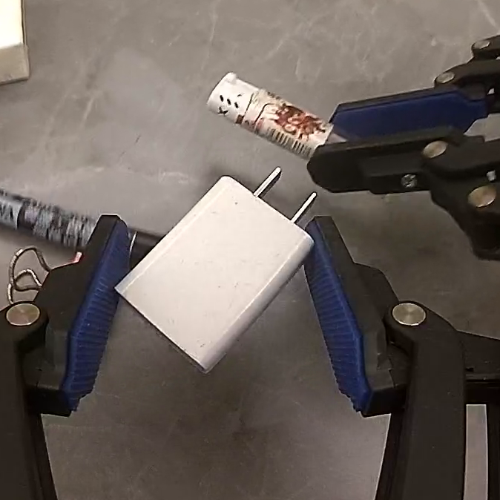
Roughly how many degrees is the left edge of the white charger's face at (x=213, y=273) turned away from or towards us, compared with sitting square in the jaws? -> 0°.
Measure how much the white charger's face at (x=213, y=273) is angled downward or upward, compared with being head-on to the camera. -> 15° upward.
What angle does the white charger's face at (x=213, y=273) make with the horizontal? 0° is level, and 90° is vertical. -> 8°.
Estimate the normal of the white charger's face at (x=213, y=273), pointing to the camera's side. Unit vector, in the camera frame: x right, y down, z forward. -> x=0.09, y=-0.31, z=-0.95
